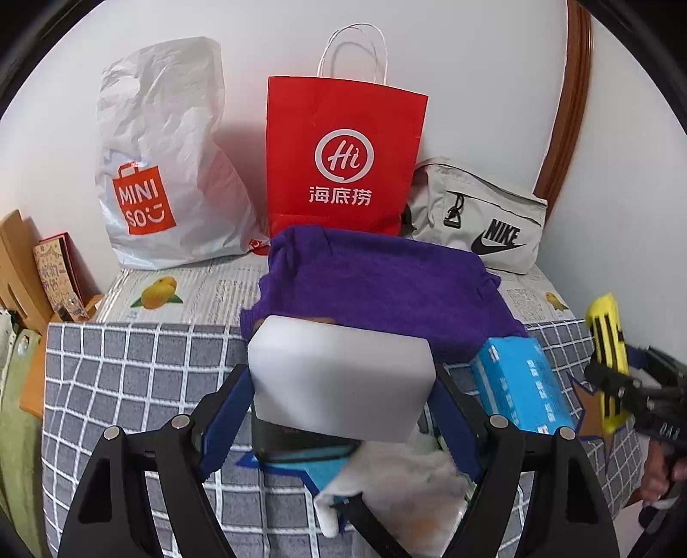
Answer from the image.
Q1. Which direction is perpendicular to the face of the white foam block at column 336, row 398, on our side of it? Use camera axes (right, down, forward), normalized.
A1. [-0.11, 0.13, -0.99]

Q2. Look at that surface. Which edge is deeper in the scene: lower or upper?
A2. lower

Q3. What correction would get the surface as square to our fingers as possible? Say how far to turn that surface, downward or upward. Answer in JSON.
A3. {"turn": "down", "degrees": 3}

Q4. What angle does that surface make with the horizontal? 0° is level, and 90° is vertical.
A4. 59 degrees

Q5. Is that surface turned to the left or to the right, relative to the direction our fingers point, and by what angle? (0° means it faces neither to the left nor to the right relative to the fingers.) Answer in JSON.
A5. {"direction": "left", "degrees": 8}

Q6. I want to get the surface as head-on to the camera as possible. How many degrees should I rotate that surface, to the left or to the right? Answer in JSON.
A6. {"turn": "right", "degrees": 9}

